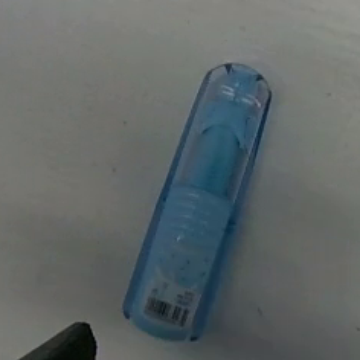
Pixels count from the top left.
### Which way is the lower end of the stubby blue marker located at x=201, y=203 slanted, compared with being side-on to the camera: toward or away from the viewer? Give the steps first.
Ends: lower x=159, y=338; upper x=245, y=66
Axis, upper to lower (right, down, forward): (-0.29, 0.94, 0.15)
Result: away

